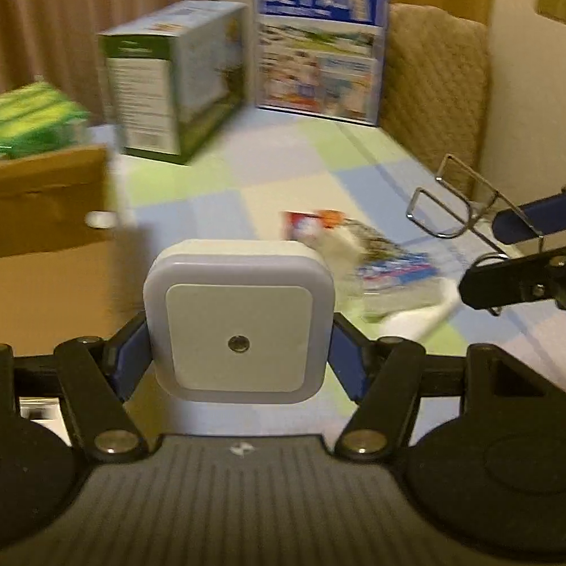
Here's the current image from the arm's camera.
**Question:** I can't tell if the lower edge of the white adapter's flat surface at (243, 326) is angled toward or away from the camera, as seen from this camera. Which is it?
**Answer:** away

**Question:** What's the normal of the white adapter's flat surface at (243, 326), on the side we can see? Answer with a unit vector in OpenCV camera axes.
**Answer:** [0.04, 0.40, -0.91]

